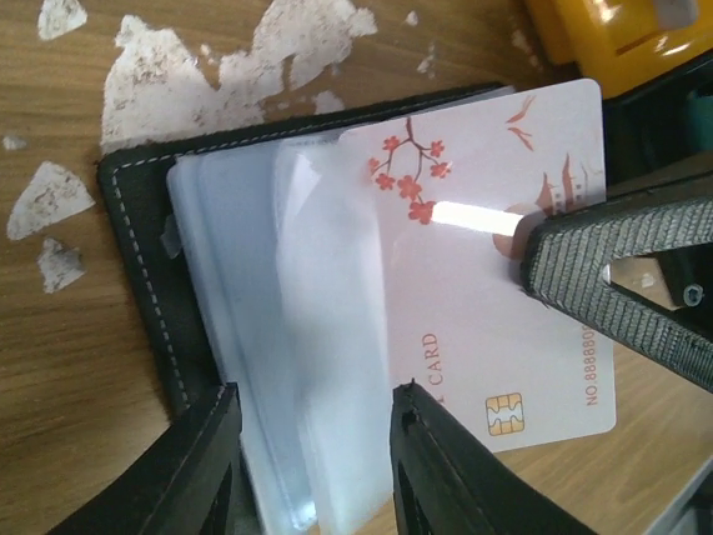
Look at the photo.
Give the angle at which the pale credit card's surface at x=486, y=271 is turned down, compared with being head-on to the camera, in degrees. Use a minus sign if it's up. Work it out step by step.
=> Normal (right, down, forward): x=0.05, y=0.33, z=-0.94
Result: 20
